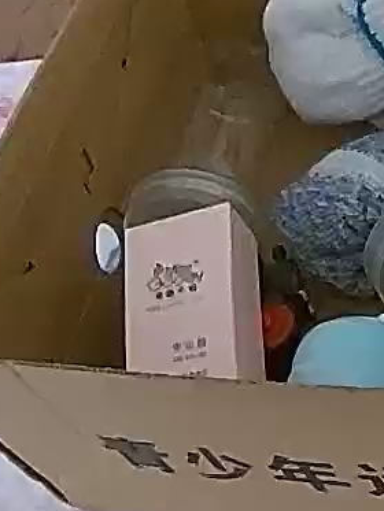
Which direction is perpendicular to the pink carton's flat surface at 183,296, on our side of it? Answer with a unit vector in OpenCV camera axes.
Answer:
(-0.38, -0.47, -0.80)
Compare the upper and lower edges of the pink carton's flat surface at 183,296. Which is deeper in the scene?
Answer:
Upper.
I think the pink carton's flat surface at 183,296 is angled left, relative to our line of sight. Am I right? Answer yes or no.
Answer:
Yes.
